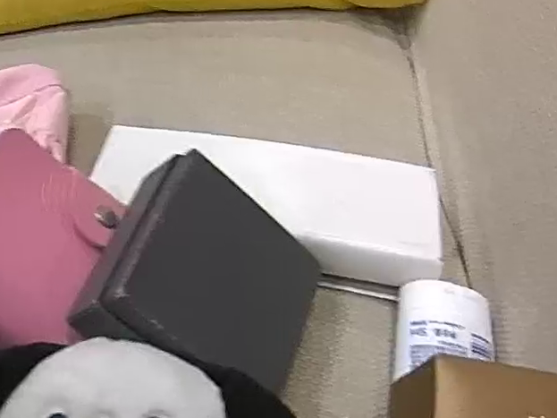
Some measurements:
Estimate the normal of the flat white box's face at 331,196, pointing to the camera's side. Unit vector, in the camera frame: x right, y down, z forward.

(0.01, -0.59, -0.81)

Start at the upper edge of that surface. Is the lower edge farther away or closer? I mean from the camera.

closer

